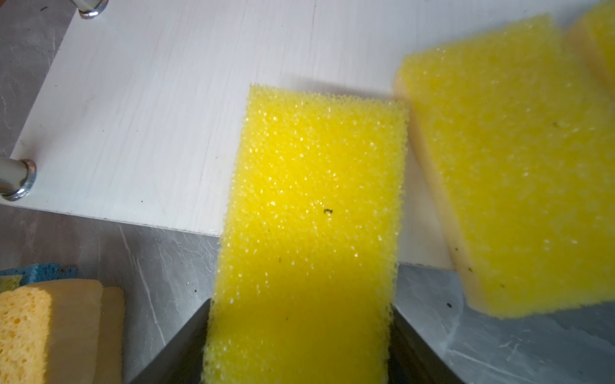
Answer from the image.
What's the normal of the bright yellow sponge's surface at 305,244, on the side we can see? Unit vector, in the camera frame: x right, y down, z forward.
(-0.02, -0.13, -0.99)
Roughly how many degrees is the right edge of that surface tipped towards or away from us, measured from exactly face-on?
Towards by 2°
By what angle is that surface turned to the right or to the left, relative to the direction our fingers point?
Left by 5°
